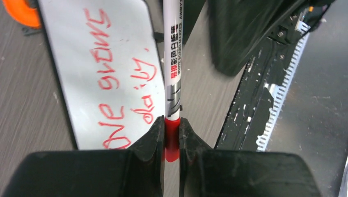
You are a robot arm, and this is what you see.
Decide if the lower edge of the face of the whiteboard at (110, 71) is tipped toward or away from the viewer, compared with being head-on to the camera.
Toward.
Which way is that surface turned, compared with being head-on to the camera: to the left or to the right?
Right.
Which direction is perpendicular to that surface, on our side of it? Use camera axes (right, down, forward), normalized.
x=0.82, y=-0.12, z=-0.56
